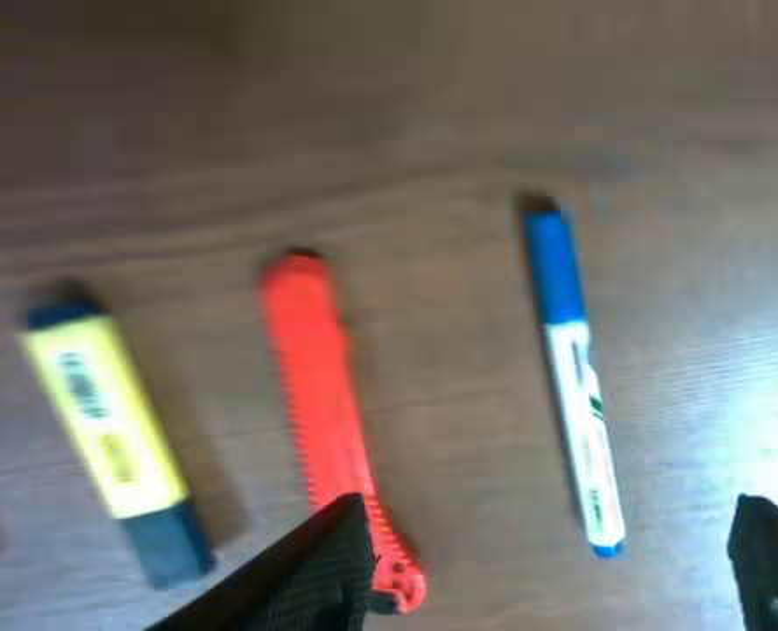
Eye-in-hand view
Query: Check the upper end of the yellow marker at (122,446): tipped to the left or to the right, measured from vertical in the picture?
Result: to the left
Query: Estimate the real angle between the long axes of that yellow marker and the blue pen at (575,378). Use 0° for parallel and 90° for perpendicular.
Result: 4°
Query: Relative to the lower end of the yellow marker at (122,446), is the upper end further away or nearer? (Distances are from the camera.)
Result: nearer
